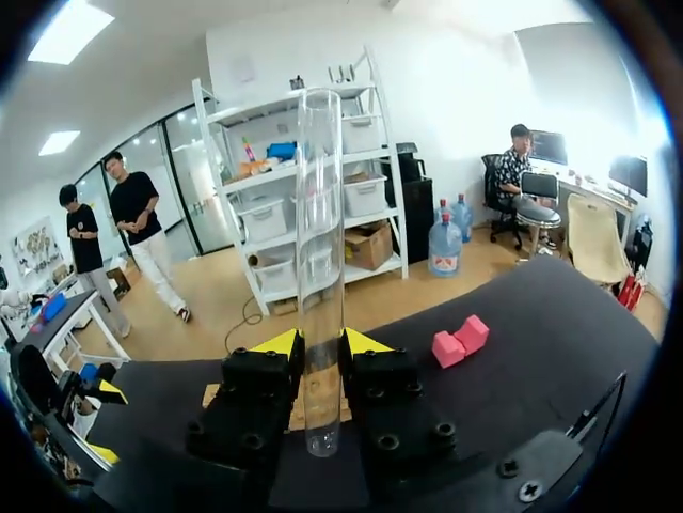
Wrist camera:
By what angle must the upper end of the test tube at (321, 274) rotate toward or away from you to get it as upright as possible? turn it toward me by 23°
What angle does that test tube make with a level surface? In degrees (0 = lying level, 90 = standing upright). 63°
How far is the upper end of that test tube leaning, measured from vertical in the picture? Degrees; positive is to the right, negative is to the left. -1
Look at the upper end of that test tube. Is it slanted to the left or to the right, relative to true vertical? to the right
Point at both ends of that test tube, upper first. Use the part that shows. (321, 89) and (324, 456)
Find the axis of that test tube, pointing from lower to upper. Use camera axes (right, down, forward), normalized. [-0.01, -1.00, -0.04]
